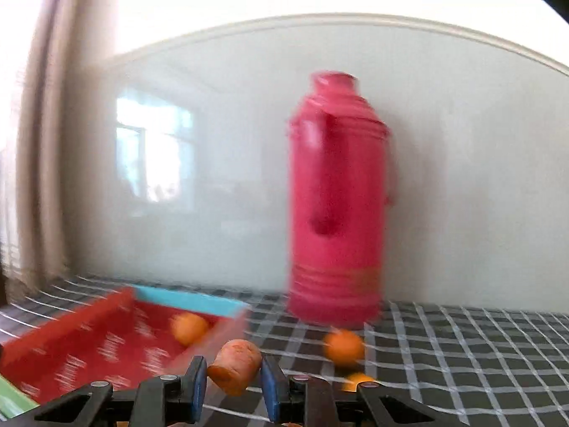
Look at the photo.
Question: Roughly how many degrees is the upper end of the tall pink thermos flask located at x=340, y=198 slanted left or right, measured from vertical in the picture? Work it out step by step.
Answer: Ends: upper x=332, y=72; lower x=334, y=326
Result: 0 deg

